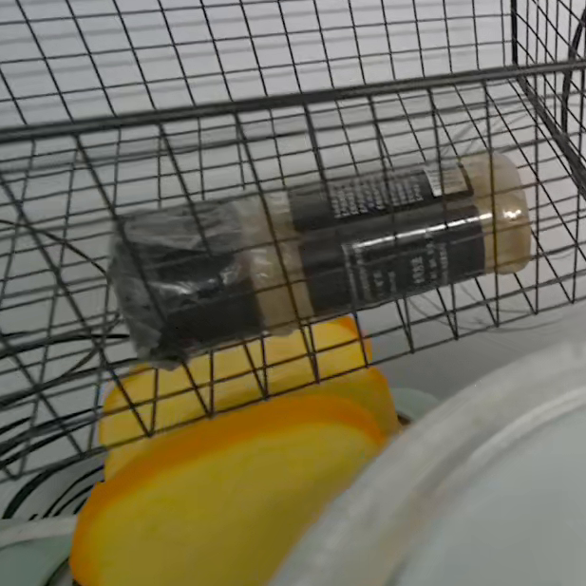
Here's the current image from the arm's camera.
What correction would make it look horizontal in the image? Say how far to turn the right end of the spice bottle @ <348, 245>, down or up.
Turn it 16 deg down
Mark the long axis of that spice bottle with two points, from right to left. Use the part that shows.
<525, 194> and <119, 312>
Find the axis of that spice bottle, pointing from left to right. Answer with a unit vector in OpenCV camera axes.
x=0.96, y=-0.29, z=-0.04
